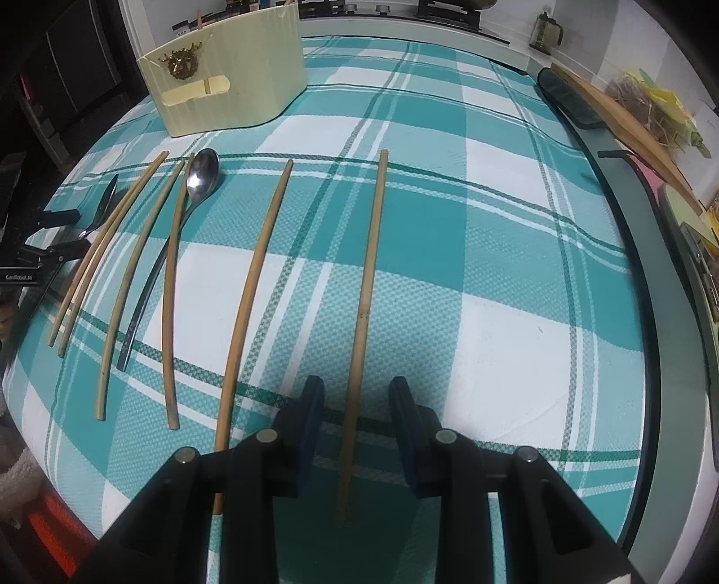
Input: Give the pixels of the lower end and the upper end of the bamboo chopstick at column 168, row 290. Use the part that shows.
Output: column 175, row 429 and column 193, row 153
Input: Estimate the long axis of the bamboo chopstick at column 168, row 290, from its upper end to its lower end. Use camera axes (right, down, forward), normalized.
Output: x=0.26, y=0.87, z=-0.42
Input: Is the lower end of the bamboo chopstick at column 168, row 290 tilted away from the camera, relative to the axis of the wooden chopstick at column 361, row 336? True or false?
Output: False
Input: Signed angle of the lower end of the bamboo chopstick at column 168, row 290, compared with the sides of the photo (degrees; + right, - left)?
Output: -4
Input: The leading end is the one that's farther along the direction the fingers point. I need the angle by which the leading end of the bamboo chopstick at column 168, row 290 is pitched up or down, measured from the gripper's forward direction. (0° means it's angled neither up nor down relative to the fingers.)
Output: 53 degrees up
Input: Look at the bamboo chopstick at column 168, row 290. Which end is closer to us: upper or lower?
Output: Lower
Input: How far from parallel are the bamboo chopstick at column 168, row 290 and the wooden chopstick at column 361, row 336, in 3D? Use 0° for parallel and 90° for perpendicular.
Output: 22 degrees
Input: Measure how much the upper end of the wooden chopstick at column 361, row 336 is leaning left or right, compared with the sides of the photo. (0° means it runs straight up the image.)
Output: 7 degrees right
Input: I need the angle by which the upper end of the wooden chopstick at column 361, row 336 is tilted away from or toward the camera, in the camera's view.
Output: 29 degrees away
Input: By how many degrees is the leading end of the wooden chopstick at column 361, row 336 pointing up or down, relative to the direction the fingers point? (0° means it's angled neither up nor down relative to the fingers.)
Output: 53 degrees up
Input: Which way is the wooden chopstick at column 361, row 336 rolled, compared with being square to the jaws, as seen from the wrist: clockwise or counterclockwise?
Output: Clockwise
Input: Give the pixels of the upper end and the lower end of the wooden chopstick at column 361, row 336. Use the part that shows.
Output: column 383, row 149 and column 336, row 522
